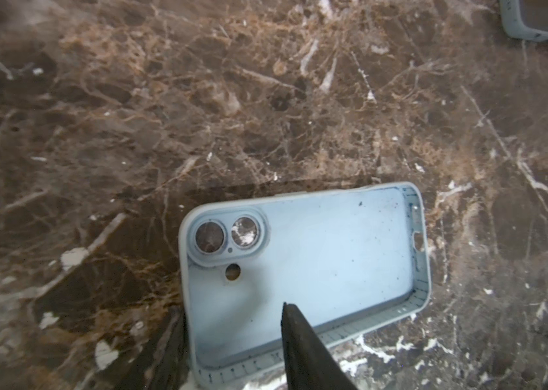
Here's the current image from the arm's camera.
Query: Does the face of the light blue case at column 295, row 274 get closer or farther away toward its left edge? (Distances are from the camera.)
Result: Closer
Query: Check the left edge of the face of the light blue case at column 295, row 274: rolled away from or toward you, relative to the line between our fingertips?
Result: Toward
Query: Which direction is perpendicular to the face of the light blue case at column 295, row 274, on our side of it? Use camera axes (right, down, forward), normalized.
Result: x=0.47, y=-0.03, z=-0.88
